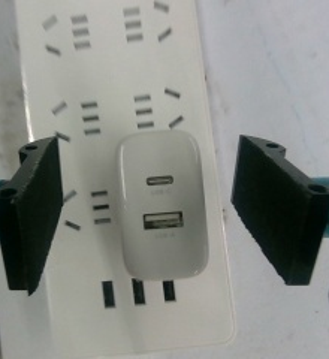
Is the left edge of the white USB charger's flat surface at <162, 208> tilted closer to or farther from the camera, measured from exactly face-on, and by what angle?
4° closer

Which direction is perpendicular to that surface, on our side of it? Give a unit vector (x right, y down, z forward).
(0.07, -0.05, -1.00)

